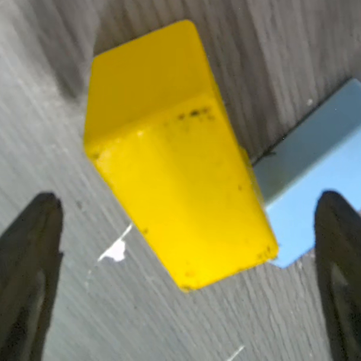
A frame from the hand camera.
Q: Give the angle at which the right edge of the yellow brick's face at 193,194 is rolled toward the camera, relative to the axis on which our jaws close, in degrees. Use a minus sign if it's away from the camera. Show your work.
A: Normal (right, down, forward): (0.14, 0.77, -0.62)
Line between the fingertips: (1.00, -0.01, 0.01)
Result: -7
